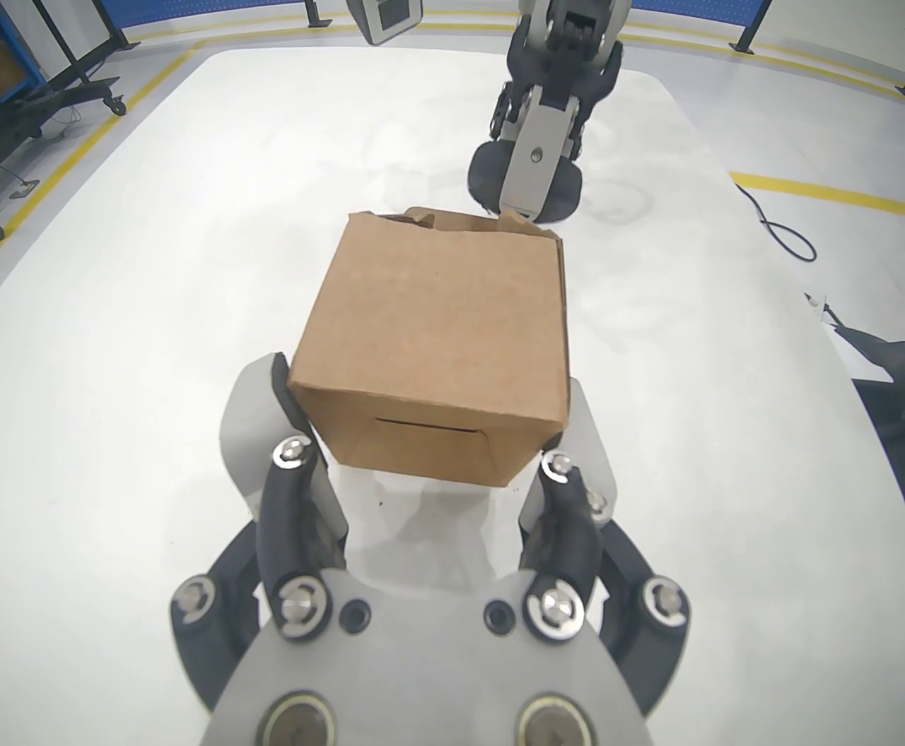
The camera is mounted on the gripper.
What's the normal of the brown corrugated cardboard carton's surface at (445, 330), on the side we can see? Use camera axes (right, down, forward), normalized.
x=0.09, y=-0.54, z=-0.84
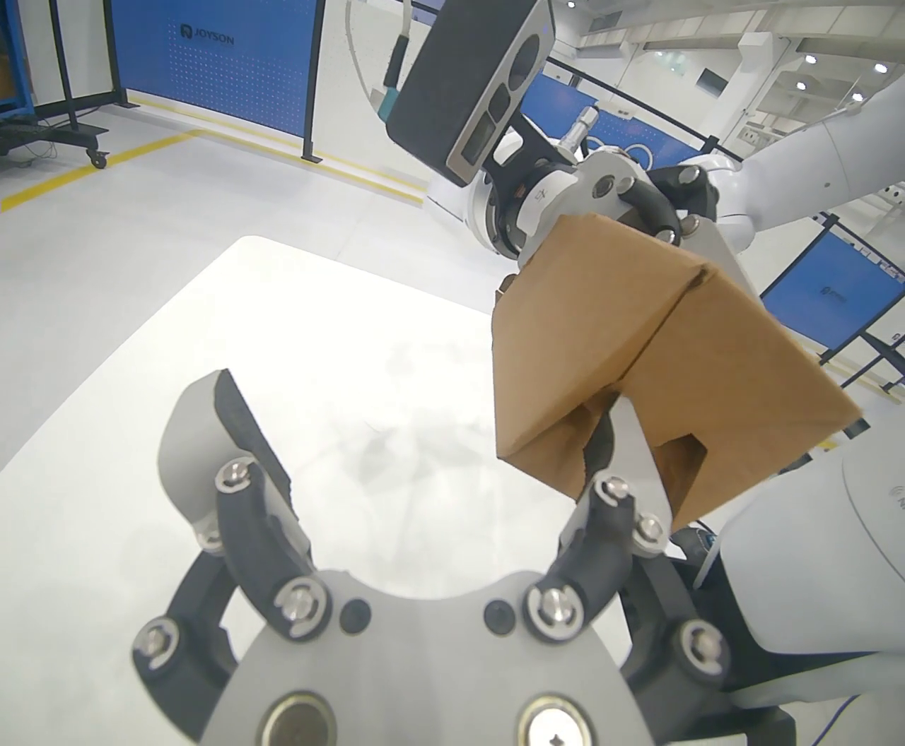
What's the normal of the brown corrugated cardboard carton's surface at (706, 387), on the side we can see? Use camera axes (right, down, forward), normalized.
x=-0.18, y=0.59, z=-0.79
